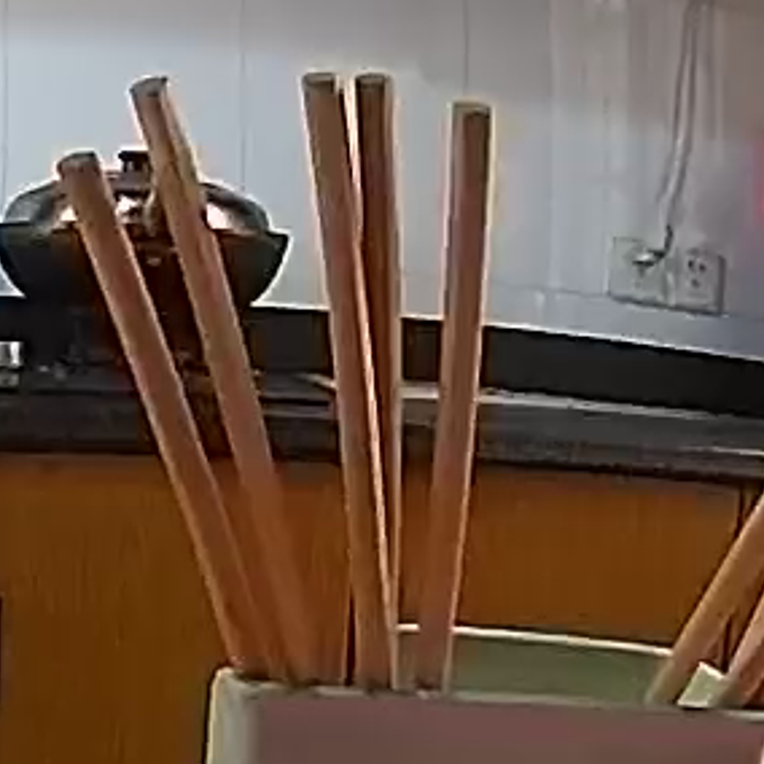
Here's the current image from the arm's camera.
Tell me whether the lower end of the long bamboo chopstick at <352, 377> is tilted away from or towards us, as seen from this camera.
Away
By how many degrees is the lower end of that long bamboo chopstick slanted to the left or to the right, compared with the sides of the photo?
4 deg right
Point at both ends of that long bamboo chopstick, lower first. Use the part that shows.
<370, 687> and <323, 70>
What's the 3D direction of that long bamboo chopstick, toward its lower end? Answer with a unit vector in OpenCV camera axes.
[0.04, 0.93, 0.37]
